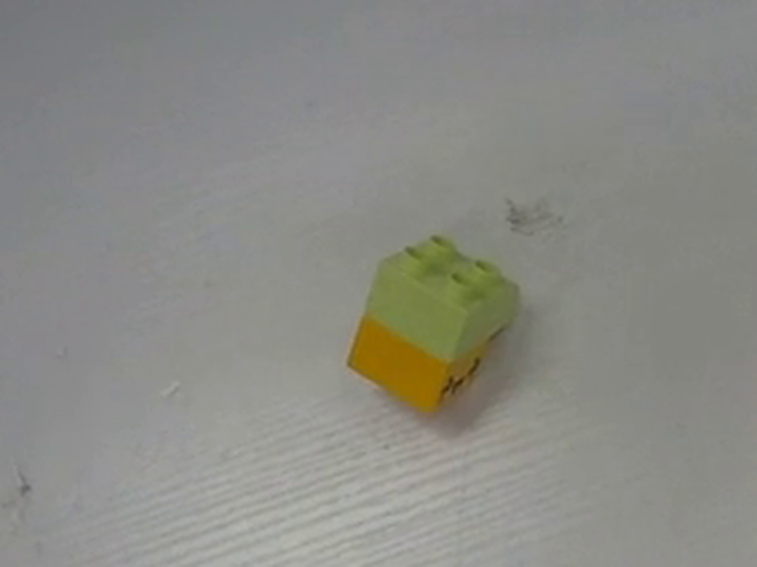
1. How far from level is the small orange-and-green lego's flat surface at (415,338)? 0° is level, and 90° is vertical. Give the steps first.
Normal (right, down, forward): [-0.50, 0.24, -0.83]
Up: [-0.21, -0.35, -0.91]
Result: 39 deg
